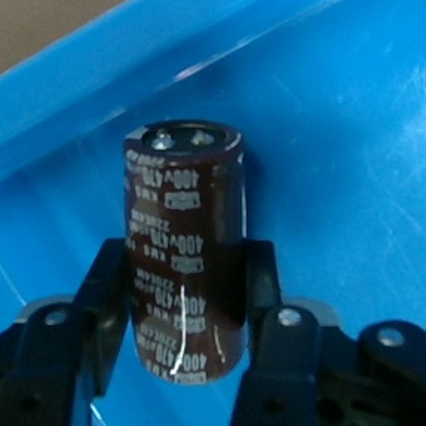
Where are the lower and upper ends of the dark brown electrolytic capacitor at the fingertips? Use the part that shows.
(x=195, y=384) and (x=179, y=121)

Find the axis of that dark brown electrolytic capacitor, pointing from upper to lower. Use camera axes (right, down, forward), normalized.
x=0.05, y=0.92, z=0.39

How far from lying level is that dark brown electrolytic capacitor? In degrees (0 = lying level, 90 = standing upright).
0 degrees

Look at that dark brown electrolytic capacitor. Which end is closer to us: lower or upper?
the upper end

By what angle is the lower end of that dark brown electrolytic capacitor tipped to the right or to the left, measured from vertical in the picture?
4 degrees to the right

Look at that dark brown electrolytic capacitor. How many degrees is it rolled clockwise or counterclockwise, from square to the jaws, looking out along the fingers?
1 degree counterclockwise

